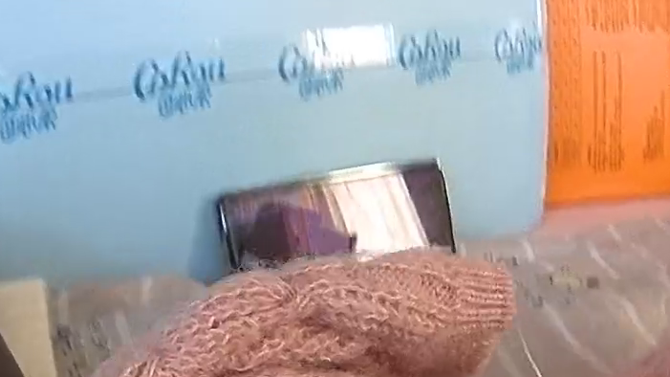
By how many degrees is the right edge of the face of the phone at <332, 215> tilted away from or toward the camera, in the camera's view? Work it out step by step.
Normal (right, down, forward): (0.46, -0.18, -0.87)
Result: 27° away from the camera

